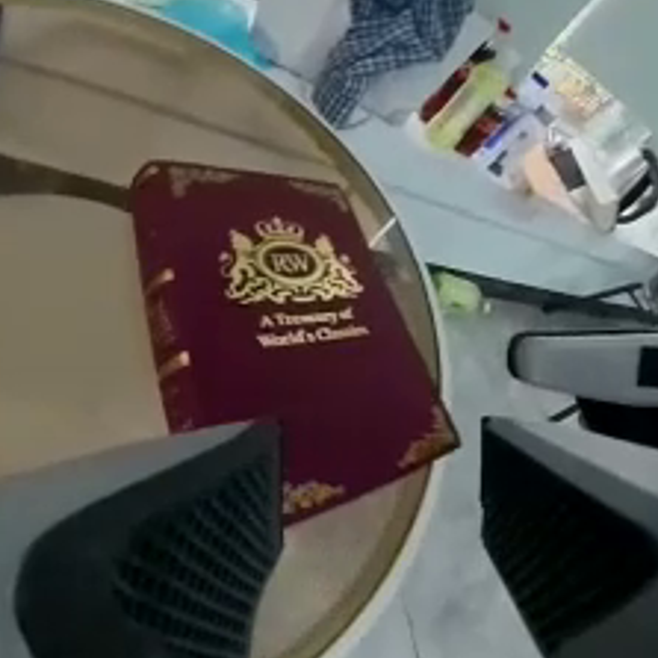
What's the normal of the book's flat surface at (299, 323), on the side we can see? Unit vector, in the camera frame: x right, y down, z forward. (0.46, -0.46, -0.76)
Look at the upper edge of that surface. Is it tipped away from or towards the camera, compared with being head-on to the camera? Away
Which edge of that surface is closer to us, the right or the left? Left
